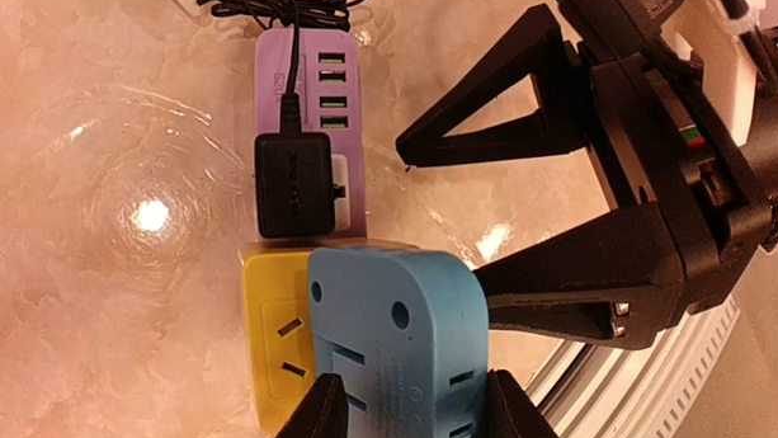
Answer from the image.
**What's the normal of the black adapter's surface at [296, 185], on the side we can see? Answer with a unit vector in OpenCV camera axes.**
[0.27, 0.04, -0.96]

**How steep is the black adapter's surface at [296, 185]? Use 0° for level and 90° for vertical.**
4 degrees.

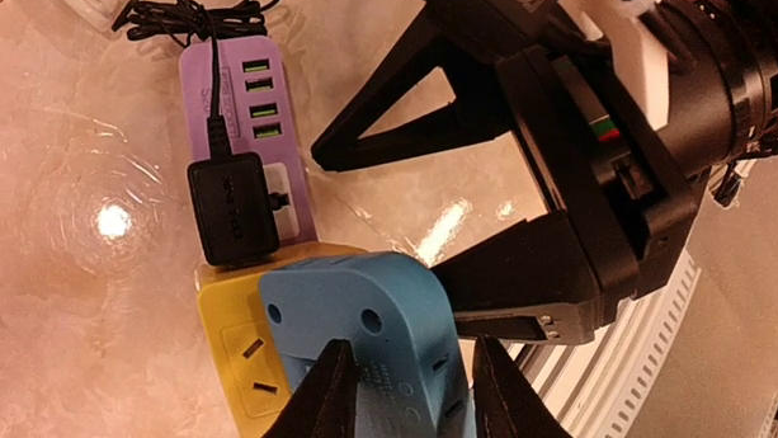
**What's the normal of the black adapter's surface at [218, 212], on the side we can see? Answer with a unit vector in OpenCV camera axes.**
[0.40, 0.01, -0.92]

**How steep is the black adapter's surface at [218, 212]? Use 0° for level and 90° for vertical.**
3 degrees.

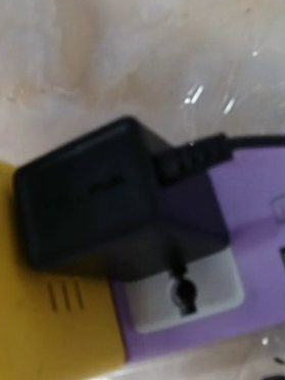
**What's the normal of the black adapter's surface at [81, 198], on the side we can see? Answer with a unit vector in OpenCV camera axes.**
[-0.41, -0.15, -0.90]

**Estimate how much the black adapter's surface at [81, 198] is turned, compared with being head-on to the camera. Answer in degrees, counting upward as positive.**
10

